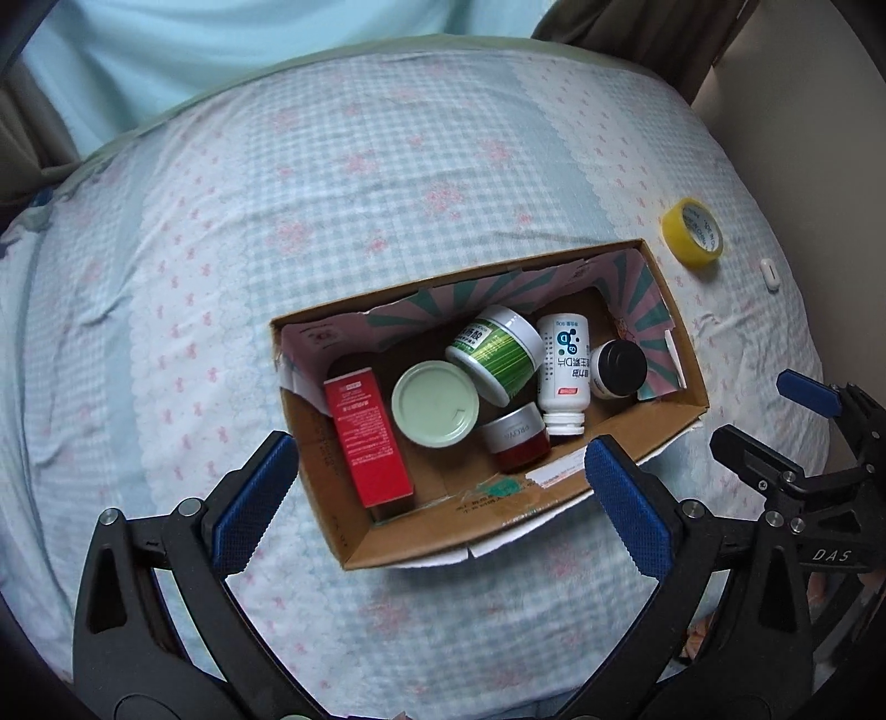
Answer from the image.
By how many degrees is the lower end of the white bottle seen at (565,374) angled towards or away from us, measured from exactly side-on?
2° towards.

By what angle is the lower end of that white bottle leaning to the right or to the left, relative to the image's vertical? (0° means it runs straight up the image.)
1° left.

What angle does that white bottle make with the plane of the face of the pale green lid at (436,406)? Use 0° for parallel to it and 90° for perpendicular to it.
9°.

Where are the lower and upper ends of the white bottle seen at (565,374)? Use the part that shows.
(562,435) and (565,313)

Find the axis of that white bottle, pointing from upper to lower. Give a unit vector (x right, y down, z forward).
[-0.04, 1.00, -0.06]

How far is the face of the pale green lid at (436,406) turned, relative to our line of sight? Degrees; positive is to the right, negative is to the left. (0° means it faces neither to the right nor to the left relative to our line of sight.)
8

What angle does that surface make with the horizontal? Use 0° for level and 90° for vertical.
4°.

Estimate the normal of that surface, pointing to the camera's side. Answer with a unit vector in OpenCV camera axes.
[0.16, -0.20, -0.97]

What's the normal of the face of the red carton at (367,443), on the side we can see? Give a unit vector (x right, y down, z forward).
[0.09, -0.19, -0.98]

